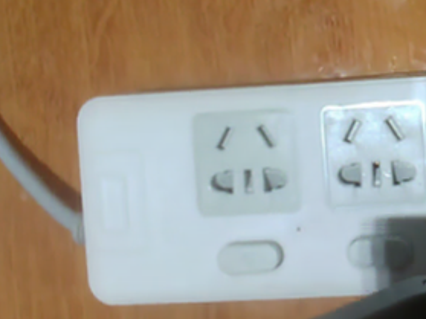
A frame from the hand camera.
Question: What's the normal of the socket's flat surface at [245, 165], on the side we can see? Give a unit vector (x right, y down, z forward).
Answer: x=-0.34, y=0.11, z=-0.93

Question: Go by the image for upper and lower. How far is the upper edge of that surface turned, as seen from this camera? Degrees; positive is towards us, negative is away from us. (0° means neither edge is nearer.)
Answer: 7

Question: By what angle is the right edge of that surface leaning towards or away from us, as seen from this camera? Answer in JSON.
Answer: {"direction": "towards", "degrees": 17}

